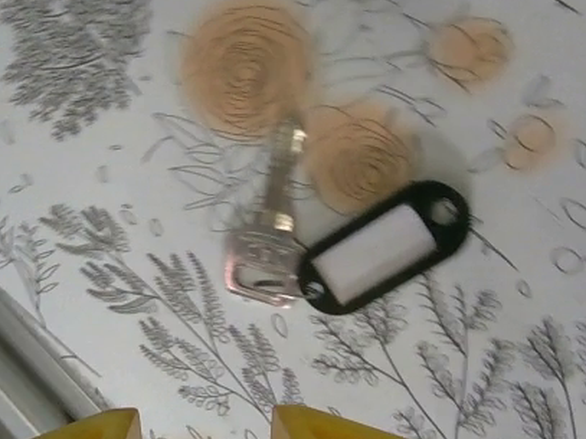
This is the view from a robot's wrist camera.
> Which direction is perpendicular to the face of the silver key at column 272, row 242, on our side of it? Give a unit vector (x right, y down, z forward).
x=-0.26, y=0.04, z=-0.97
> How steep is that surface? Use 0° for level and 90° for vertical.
4 deg
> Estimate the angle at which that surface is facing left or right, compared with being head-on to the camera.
17 deg left
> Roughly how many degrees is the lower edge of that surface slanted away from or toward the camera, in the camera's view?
5 deg away
